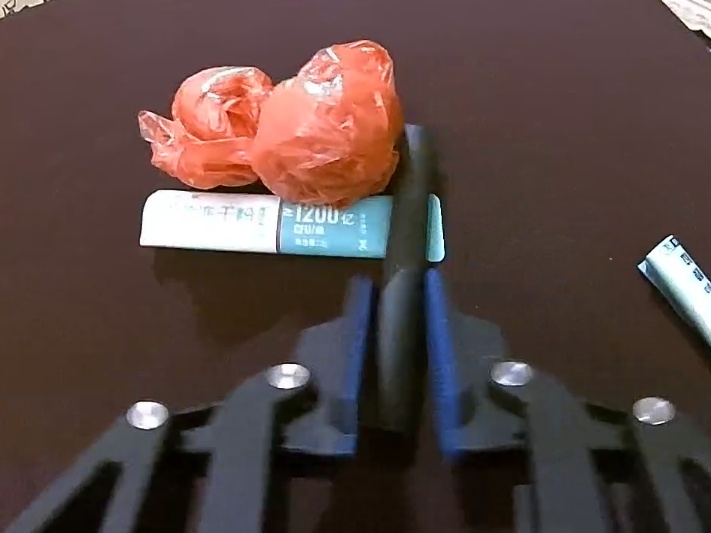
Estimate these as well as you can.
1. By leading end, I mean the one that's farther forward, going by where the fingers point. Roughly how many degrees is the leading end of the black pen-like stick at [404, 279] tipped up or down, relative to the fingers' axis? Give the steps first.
Ends: upper [420, 125]; lower [388, 432]
Axis, lower to upper (right, down, forward): [0.15, -0.87, 0.46]
Fingers: [0.08, -0.45, 0.89]
Result: Up by 35 degrees
